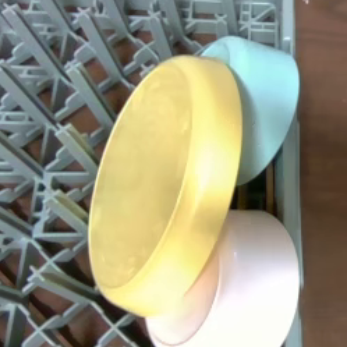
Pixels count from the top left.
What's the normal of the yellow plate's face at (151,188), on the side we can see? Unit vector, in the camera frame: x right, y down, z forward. (-0.88, -0.26, -0.40)
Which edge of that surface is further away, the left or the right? the left edge
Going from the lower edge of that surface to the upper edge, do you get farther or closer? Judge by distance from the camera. farther
